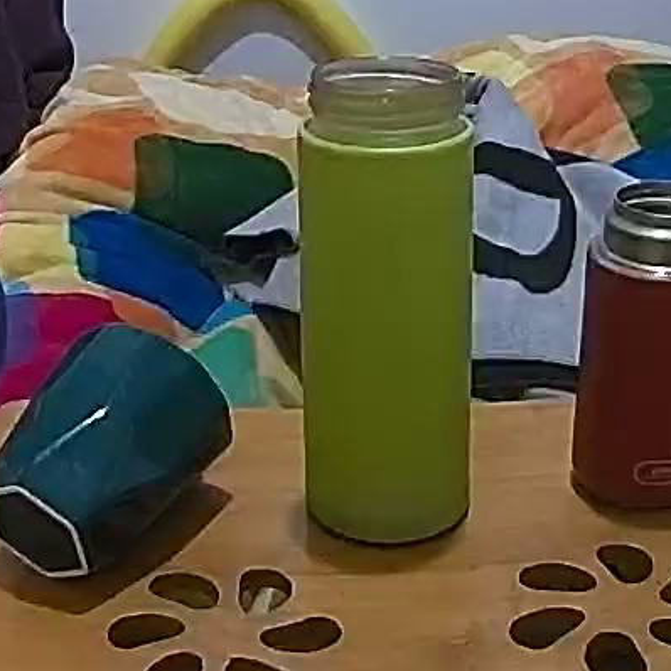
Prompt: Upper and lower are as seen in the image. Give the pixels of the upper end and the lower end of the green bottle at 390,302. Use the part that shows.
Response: 386,58 and 397,543

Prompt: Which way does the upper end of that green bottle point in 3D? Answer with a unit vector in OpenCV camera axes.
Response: [-0.03, -0.90, -0.44]

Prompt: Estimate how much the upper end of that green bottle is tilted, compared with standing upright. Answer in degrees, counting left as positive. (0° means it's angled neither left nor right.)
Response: 1

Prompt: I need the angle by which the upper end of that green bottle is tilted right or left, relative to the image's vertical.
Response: left by 1°

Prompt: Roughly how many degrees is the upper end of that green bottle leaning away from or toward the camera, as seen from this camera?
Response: toward the camera by 26°

